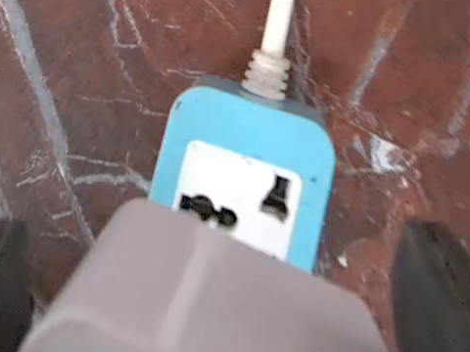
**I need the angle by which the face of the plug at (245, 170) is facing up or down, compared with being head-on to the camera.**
Down by 12°.

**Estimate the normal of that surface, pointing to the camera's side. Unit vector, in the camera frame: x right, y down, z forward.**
(-0.07, 0.22, -0.97)

